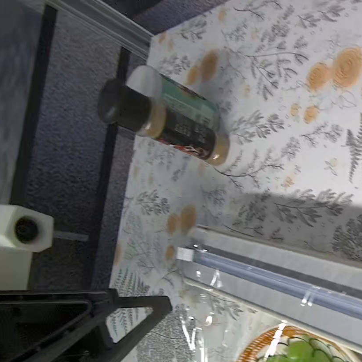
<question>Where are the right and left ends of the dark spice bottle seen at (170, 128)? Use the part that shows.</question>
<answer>(227, 153) and (99, 96)</answer>
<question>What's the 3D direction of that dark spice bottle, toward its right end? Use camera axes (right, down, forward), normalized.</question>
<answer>(0.89, 0.26, 0.38)</answer>
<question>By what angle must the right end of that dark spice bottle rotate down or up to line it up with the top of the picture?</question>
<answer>Turn it 24° up.</answer>
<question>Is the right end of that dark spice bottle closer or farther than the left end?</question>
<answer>Farther.</answer>
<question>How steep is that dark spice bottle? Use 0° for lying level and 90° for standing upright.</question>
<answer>89°.</answer>
